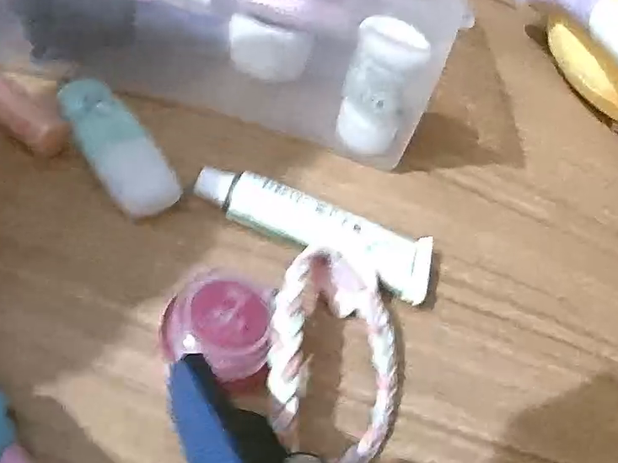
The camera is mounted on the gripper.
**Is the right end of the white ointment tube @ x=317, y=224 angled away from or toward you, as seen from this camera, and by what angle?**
Away by 4 degrees

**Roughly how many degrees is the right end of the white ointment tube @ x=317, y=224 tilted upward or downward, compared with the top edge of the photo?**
Down by 22 degrees

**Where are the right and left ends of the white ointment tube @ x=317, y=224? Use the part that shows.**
x=434, y=274 and x=197, y=178

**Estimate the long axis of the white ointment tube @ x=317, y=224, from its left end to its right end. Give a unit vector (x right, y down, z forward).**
[0.93, 0.35, 0.06]

